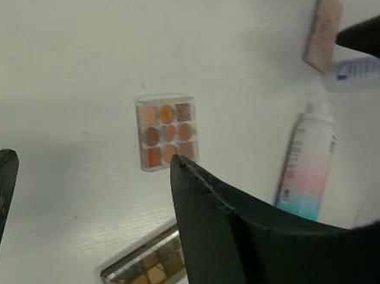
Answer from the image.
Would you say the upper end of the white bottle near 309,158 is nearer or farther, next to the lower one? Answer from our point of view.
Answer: Farther.
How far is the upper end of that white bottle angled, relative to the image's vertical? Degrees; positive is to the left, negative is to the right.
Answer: -11
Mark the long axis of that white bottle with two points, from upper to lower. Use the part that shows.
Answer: 320,101 and 298,215
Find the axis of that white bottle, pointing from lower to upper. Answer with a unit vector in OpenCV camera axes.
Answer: x=0.25, y=-0.94, z=0.21
